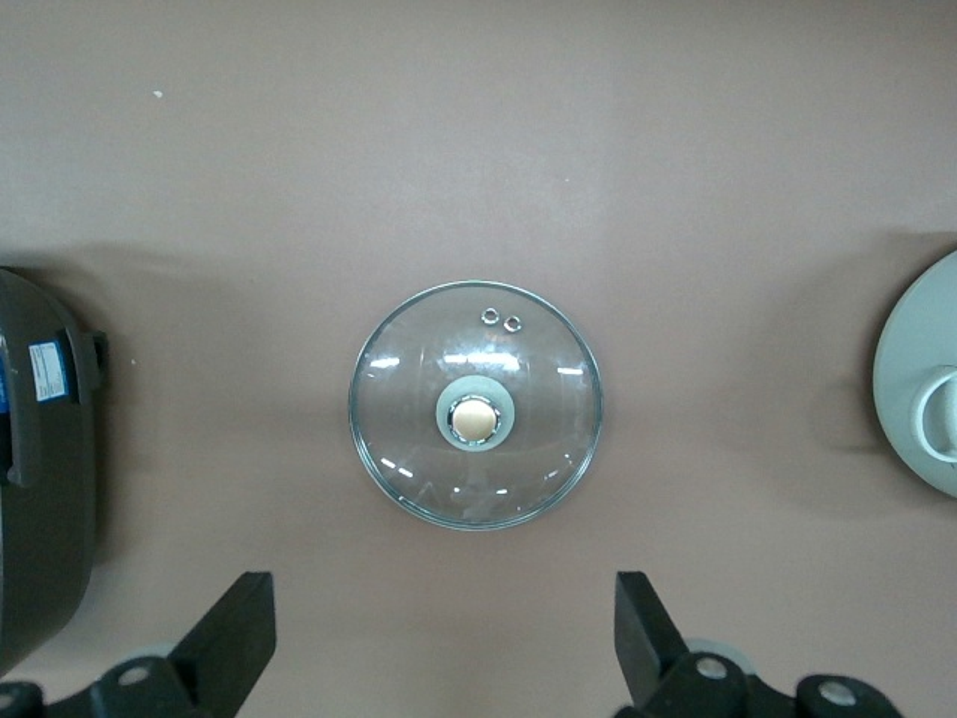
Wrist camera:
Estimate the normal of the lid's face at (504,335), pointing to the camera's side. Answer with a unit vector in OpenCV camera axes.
(-0.01, 0.12, -0.99)
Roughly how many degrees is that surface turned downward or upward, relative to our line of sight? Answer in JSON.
{"direction": "down", "degrees": 5}
